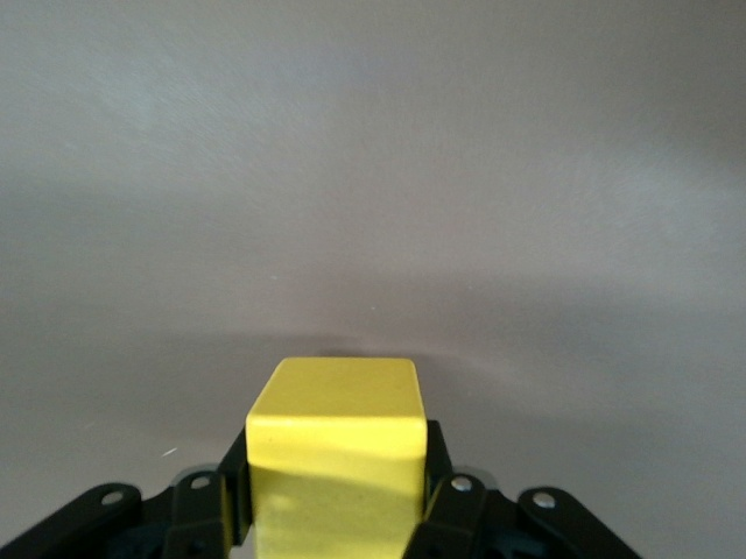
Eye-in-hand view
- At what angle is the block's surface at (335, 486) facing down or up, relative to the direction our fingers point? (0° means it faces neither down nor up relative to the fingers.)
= 0°
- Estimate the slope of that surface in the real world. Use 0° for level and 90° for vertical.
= 4°
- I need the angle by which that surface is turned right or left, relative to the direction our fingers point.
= 2° right
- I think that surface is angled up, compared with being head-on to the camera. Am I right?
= No
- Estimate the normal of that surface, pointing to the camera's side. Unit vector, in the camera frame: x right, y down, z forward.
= x=0.04, y=0.11, z=-0.99
